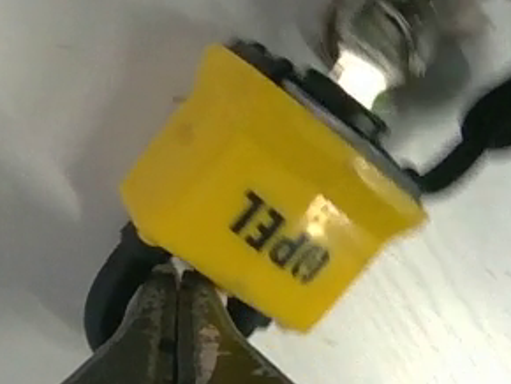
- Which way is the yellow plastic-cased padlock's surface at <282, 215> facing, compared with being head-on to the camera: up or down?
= Down.
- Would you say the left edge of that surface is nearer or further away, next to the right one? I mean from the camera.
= Nearer.
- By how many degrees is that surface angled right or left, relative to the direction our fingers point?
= Right by 8°.
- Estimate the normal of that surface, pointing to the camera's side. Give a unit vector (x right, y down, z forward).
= (0.20, 0.29, -0.94)
